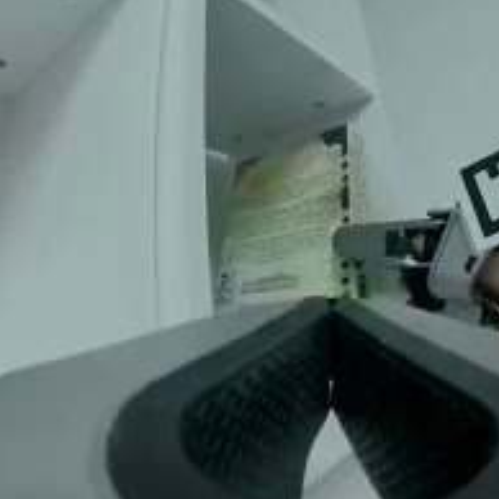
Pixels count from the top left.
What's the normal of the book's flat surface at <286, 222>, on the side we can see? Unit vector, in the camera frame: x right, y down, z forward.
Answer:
[-0.68, -0.28, -0.68]
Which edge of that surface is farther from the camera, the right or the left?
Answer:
the left edge
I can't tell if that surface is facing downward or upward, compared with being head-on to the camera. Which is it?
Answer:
upward
